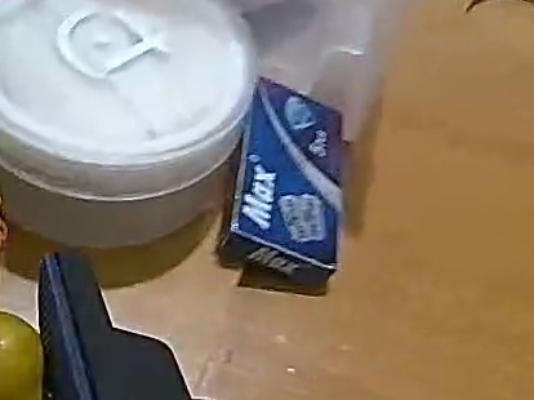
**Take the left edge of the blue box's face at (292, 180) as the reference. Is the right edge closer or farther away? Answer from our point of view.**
Farther away.

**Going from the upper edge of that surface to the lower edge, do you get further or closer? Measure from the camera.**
Closer.

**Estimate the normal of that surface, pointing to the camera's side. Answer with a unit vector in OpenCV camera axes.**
x=0.41, y=-0.55, z=-0.73

